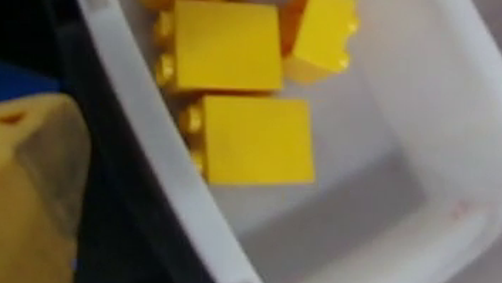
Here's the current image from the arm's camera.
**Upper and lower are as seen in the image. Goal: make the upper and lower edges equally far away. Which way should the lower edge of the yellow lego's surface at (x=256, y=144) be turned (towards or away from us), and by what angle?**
turn it 1° away from us

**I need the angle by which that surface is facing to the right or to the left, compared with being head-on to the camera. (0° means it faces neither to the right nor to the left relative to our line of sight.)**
18° to the right

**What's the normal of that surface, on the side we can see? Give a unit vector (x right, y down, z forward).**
x=0.30, y=-0.03, z=-0.95

